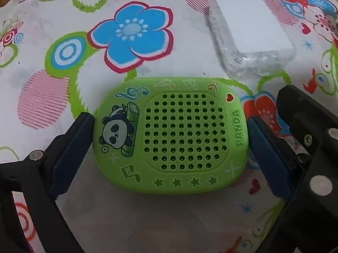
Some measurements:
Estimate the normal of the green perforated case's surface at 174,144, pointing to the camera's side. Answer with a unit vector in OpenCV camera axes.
x=0.00, y=-0.30, z=-0.95
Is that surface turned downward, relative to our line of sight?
no
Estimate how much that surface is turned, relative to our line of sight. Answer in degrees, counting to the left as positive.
-1
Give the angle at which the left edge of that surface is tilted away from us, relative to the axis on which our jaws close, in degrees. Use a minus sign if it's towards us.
1
